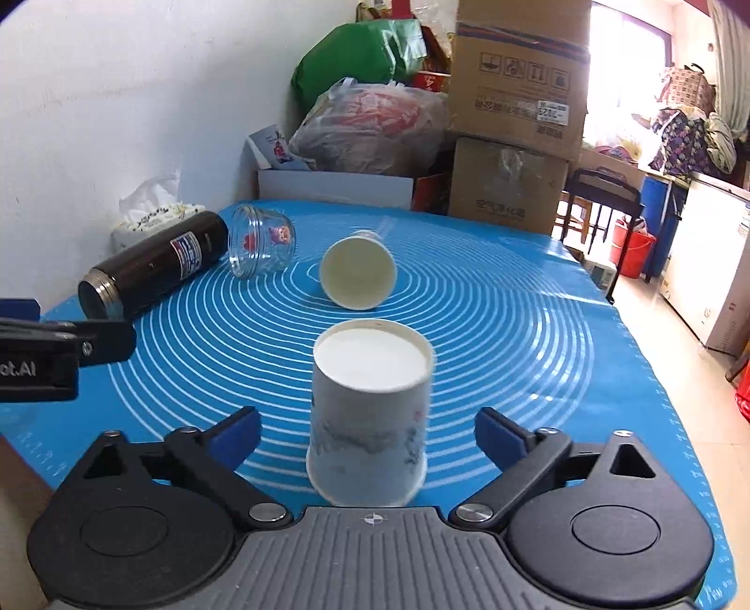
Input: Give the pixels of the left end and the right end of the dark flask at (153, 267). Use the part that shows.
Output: (84, 312) and (227, 228)
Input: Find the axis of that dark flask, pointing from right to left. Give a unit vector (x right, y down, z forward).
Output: (-0.29, 0.46, -0.84)
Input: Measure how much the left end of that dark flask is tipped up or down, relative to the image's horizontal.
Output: down by 31°
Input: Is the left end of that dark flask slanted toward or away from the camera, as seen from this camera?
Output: toward
